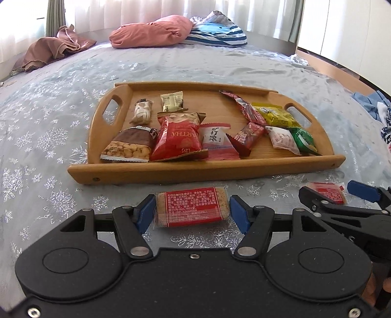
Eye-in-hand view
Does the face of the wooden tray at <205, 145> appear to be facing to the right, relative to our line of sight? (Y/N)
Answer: Y
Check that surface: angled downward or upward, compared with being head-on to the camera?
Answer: upward
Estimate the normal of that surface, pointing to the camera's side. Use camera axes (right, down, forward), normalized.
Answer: (0.07, -0.79, -0.61)
